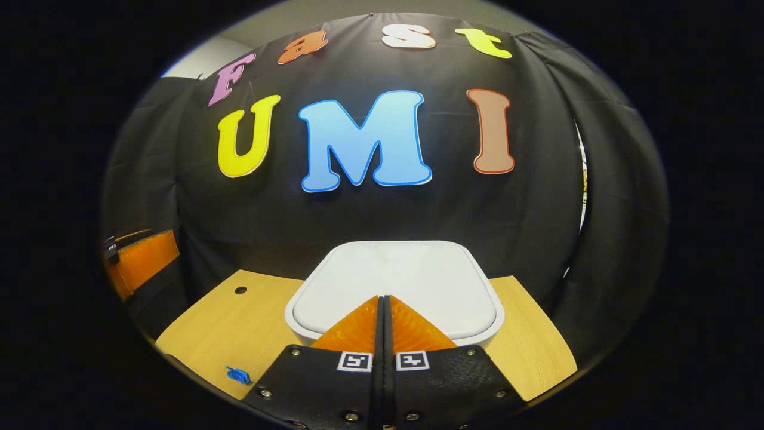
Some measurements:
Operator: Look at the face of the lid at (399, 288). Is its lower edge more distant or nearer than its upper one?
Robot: nearer
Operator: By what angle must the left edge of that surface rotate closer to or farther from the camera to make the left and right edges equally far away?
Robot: 0 deg
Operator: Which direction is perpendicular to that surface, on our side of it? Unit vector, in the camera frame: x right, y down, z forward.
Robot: [-0.05, -0.95, -0.29]
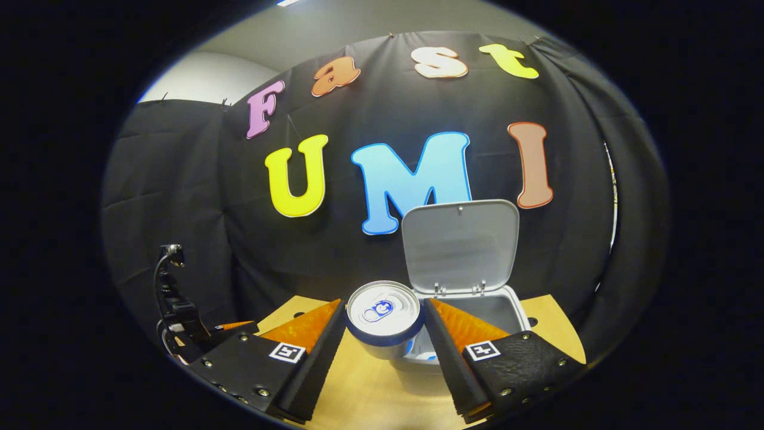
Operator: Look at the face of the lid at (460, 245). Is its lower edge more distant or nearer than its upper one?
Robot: more distant
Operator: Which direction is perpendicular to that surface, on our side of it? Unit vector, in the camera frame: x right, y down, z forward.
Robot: [-0.30, 0.32, -0.90]
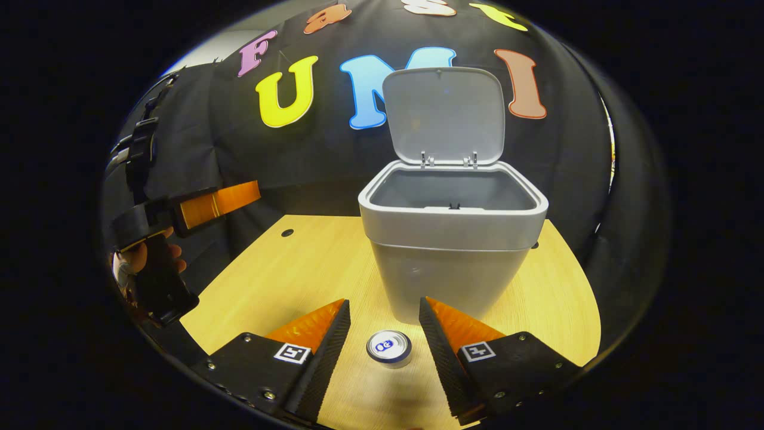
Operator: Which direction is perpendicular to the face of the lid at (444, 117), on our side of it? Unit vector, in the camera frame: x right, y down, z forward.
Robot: [-0.28, 0.62, -0.73]
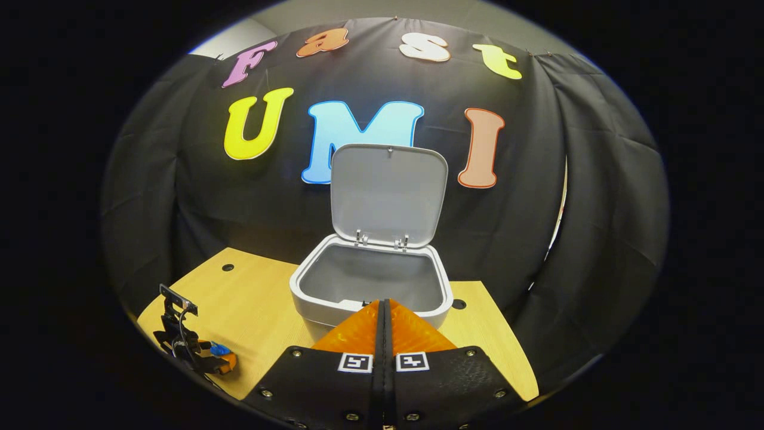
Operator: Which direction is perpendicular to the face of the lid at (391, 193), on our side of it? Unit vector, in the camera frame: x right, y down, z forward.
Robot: [-0.11, 0.40, -0.91]
